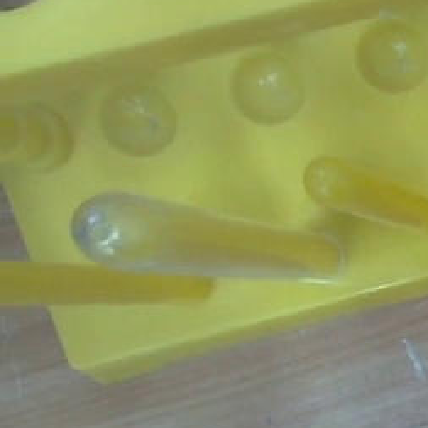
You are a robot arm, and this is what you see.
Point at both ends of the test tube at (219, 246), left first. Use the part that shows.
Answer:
(71, 227) and (343, 261)
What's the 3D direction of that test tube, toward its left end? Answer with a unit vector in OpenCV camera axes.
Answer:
x=-0.54, y=-0.09, z=-0.84
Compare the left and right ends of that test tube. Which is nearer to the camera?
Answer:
left
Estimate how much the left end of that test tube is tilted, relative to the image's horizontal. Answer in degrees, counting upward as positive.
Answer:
7
